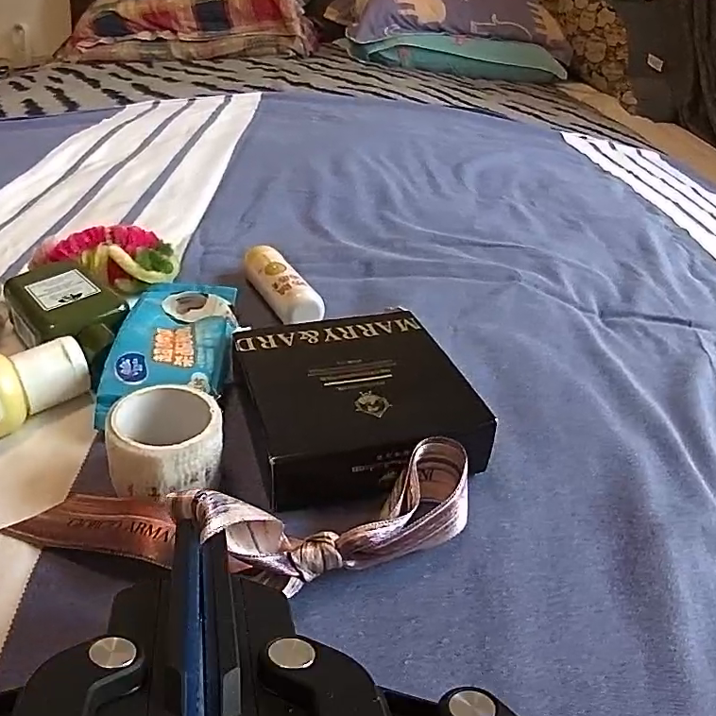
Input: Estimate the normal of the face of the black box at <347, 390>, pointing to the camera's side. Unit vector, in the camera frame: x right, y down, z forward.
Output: (0.07, -0.83, -0.56)
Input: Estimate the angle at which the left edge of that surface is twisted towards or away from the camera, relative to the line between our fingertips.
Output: away by 6°
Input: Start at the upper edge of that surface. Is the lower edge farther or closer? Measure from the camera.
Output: closer
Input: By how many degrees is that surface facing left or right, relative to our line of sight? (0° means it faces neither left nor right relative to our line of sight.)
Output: right by 6°
